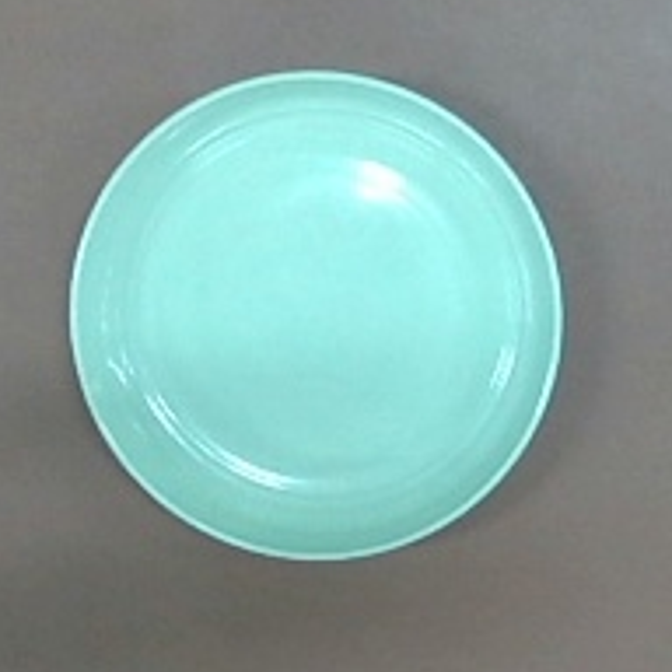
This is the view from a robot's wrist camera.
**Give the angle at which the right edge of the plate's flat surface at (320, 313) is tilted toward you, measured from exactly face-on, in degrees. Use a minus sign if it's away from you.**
8

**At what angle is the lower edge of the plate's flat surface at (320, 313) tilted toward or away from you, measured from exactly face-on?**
6° away

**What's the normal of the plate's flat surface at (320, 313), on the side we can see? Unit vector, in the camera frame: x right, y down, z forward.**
x=-0.13, y=0.12, z=-0.98

